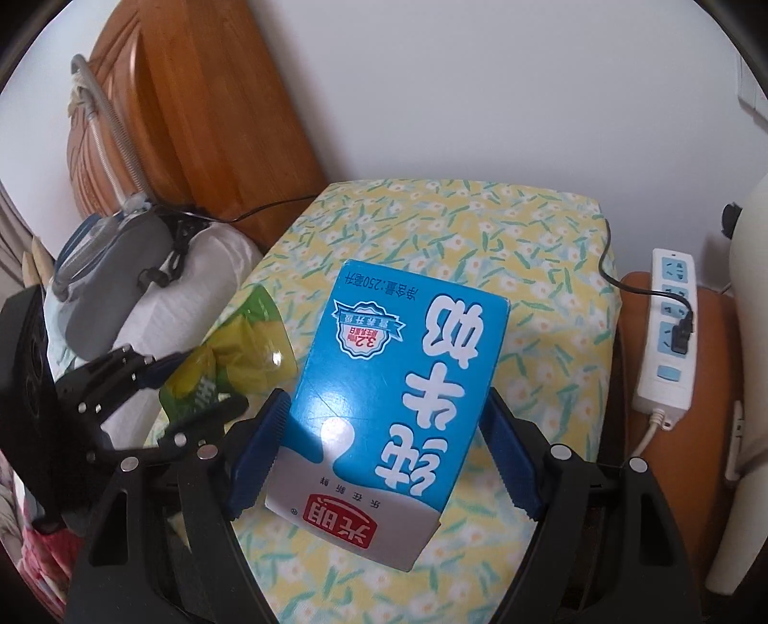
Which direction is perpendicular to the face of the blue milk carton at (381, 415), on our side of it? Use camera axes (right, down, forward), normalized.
(-0.23, -0.25, -0.94)
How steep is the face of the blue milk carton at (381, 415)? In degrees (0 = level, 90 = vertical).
21 degrees.
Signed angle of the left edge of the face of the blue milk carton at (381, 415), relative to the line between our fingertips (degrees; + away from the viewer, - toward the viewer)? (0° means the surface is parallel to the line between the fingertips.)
14
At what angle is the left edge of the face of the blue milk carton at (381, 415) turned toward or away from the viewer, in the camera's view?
14 degrees away.
